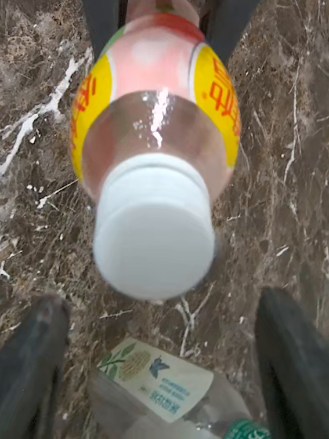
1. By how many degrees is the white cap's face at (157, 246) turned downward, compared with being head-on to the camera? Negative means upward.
36
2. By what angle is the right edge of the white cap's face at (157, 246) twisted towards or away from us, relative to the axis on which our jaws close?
3 degrees away.
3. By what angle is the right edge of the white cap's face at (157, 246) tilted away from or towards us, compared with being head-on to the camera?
2 degrees away.
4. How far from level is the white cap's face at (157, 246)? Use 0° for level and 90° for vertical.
45 degrees.
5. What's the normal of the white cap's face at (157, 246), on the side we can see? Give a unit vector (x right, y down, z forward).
x=0.04, y=0.54, z=-0.84
